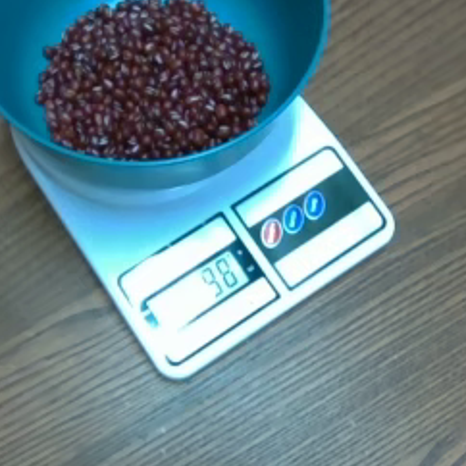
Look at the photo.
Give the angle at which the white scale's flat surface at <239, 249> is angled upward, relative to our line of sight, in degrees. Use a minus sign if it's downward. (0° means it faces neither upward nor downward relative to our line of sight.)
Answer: 15
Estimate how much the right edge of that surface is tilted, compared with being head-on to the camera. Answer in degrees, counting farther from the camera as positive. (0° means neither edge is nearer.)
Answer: 7
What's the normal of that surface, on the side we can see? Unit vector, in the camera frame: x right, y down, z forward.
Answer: [0.11, -0.28, -0.96]
